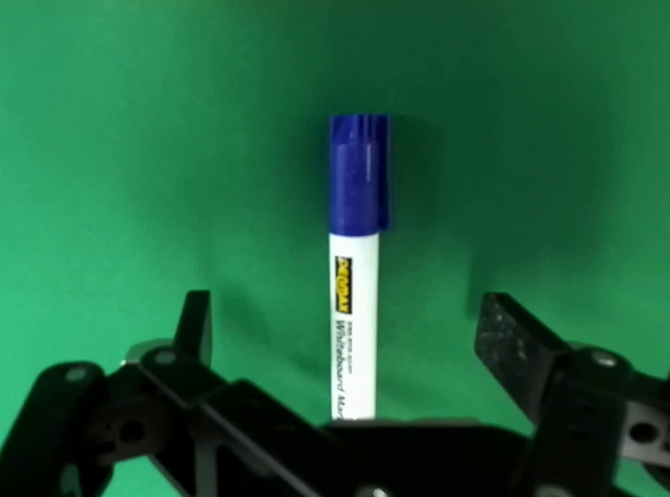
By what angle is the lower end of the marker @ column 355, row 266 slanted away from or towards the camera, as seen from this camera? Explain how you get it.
Ends: lower column 351, row 420; upper column 360, row 114
Axis, upper to lower (right, down, forward): x=-0.02, y=0.97, z=0.25
Result: 18 deg away
